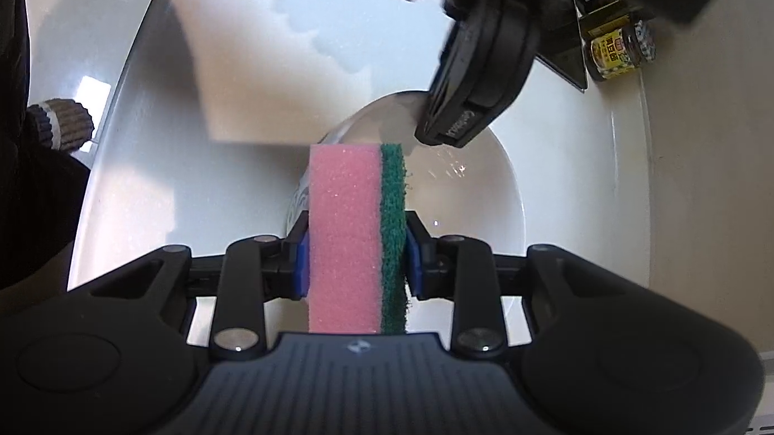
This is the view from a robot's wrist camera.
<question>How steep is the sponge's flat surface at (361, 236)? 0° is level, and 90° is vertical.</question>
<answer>37 degrees</answer>
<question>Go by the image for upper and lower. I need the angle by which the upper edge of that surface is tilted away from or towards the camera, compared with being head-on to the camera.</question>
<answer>towards the camera by 3 degrees</answer>
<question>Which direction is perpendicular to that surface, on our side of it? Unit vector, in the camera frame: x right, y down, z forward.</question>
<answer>x=-0.01, y=0.01, z=-1.00</answer>
